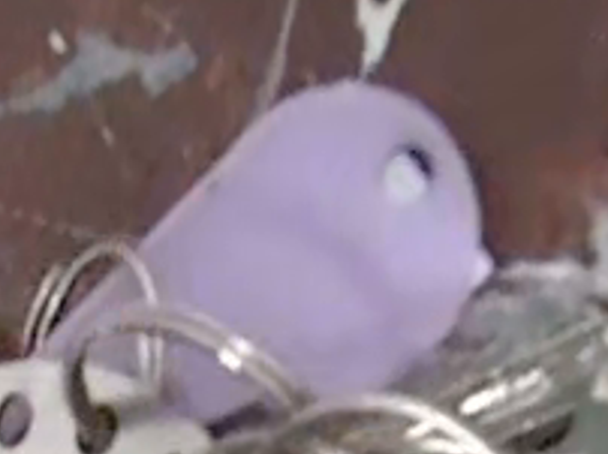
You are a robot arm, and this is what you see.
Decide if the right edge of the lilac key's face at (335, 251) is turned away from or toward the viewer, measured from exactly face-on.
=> Toward.
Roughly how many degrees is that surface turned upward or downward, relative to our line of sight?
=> Up by 21°.
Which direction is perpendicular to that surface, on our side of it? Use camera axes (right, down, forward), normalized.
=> [-0.45, -0.33, -0.83]
